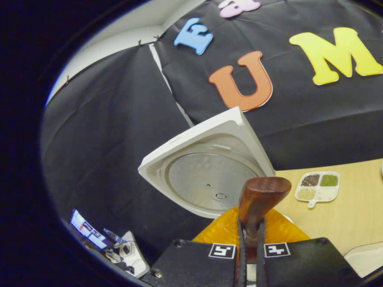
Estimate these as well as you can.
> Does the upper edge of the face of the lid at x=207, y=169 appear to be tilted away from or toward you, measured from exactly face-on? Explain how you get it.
Normal (right, down, forward): x=-0.30, y=0.53, z=-0.79
Result: toward
